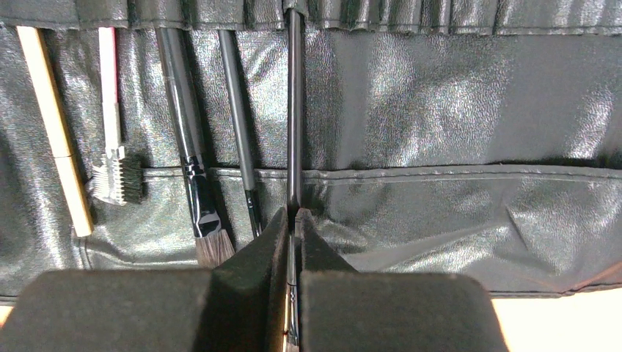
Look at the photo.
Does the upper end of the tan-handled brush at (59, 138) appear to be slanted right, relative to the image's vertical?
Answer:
no
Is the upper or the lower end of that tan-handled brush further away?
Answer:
the lower end
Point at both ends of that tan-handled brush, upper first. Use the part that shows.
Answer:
(27, 27) and (85, 236)
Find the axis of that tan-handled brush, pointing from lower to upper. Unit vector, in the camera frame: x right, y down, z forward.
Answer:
(-0.02, -0.95, -0.33)
